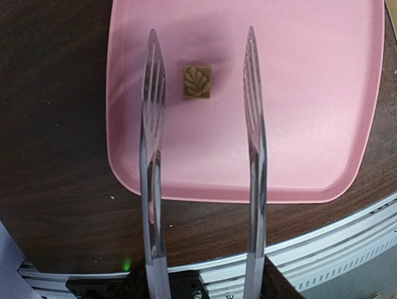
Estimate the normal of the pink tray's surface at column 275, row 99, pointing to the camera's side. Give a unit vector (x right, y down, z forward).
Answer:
x=0.02, y=0.32, z=-0.95
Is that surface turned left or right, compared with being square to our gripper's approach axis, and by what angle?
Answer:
right by 3 degrees
